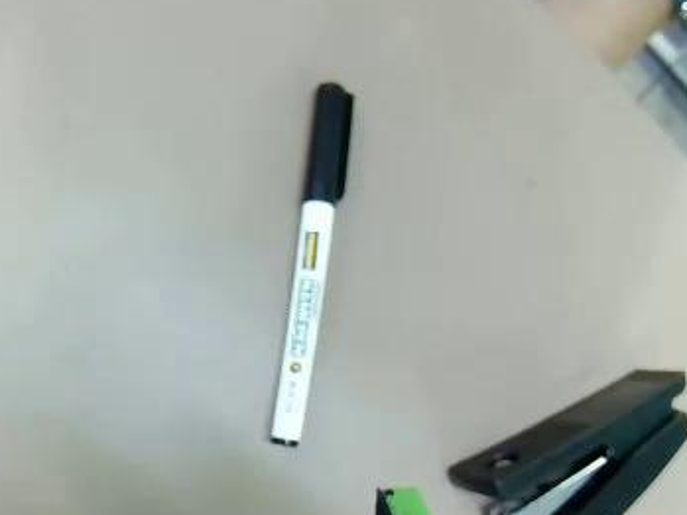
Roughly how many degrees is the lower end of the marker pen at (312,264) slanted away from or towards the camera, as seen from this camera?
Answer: 12 degrees towards
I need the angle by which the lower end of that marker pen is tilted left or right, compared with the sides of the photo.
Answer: 8 degrees left
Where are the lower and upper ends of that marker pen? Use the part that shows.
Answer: (282,444) and (336,83)
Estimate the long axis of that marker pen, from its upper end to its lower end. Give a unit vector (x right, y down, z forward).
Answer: x=-0.14, y=0.97, z=-0.21
